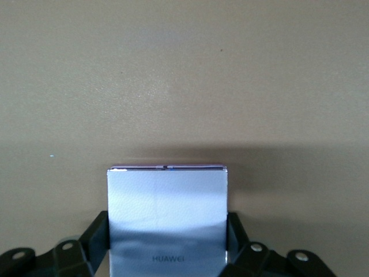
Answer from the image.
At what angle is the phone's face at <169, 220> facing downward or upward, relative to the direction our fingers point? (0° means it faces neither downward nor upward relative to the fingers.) 5 degrees upward
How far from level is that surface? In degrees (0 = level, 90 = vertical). 2 degrees
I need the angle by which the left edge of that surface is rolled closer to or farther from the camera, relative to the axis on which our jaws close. 1 degree farther from the camera
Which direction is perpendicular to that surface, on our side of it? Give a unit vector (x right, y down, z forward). (-0.01, 0.03, -1.00)
